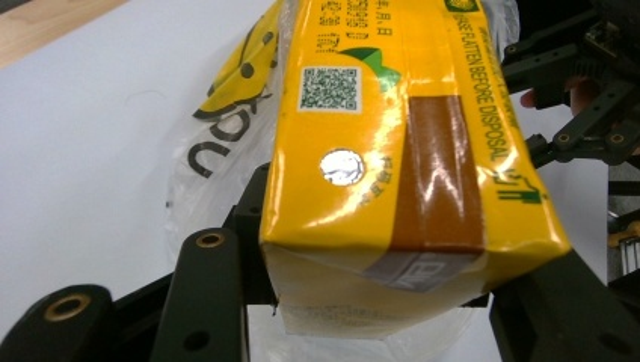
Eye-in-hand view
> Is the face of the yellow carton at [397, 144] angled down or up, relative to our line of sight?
up
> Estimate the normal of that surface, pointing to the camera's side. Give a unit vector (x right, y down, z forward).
(0.04, -0.44, -0.90)
